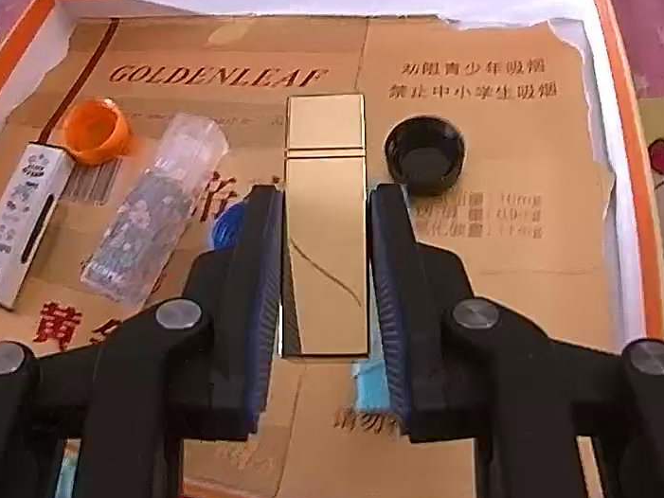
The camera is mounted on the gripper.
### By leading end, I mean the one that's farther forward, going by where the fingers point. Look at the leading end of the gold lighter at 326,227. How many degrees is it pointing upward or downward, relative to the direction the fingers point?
41° up

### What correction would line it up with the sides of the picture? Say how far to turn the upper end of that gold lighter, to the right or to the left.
0°

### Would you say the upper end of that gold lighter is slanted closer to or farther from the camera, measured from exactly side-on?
farther

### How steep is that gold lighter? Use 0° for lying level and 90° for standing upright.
12°

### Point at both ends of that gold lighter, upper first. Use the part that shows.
326,93 and 326,359

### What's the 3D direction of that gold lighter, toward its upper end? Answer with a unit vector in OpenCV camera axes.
x=0.00, y=-0.97, z=0.25

